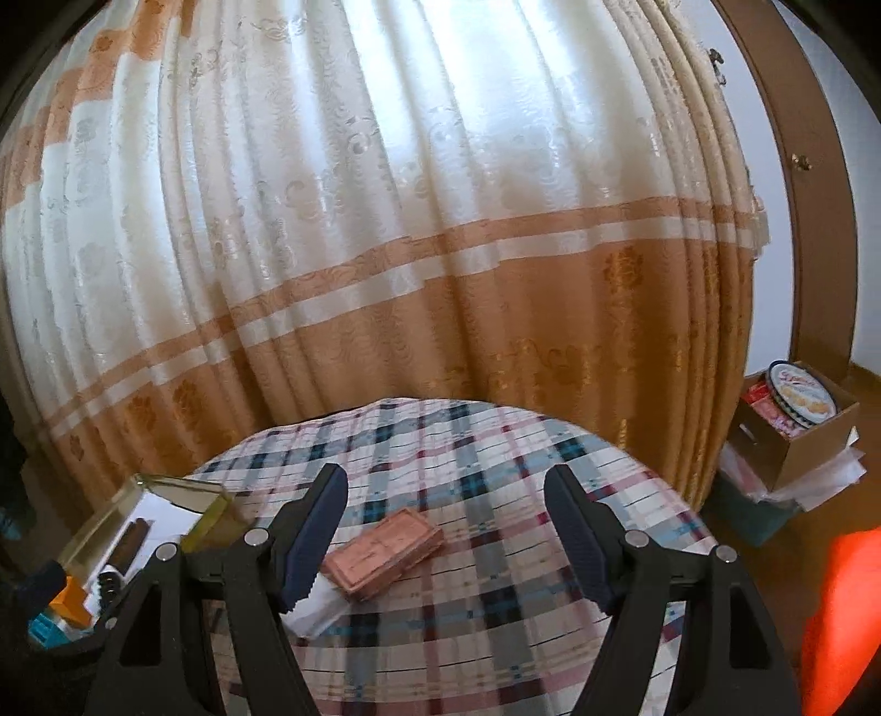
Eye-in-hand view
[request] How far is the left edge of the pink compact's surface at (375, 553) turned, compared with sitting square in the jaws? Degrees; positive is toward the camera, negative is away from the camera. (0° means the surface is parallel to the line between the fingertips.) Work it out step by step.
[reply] Normal (right, down, forward): [-0.23, -0.92, -0.31]
Line between the fingertips: [1.00, 0.00, -0.01]
Result: -13
